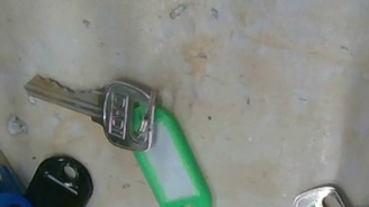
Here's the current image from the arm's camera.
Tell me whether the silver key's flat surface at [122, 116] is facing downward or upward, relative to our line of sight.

downward

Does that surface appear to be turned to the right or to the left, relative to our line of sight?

to the left

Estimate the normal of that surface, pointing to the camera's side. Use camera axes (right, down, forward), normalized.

x=-0.47, y=0.14, z=-0.87

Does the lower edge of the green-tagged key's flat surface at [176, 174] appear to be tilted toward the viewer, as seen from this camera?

no

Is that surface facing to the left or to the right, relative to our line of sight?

to the left

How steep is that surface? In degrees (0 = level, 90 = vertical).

1 degree

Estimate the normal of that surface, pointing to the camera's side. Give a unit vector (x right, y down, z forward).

x=-0.47, y=0.20, z=-0.86

